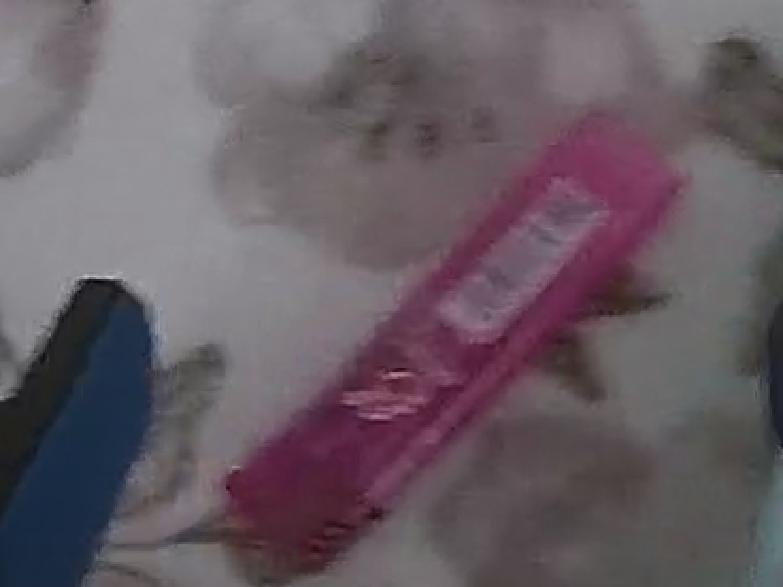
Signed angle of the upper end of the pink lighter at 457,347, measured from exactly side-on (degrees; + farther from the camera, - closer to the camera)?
-1
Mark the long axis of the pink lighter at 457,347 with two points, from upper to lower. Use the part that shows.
641,136 and 266,549
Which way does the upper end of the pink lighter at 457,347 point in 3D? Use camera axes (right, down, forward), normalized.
(0.67, -0.74, -0.01)
